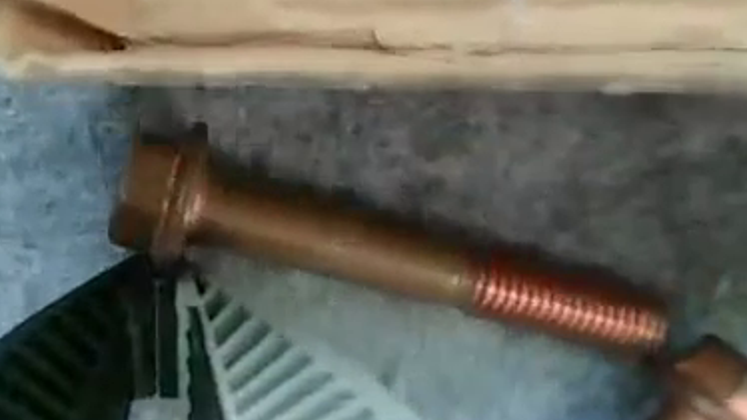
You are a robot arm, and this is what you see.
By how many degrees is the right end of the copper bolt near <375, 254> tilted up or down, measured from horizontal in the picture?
15° down
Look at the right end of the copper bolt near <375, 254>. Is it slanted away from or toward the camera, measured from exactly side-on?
Away
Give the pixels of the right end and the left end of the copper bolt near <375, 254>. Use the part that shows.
<665, 334> and <121, 184>
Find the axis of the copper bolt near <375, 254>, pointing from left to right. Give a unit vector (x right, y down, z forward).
(0.95, 0.26, 0.19)
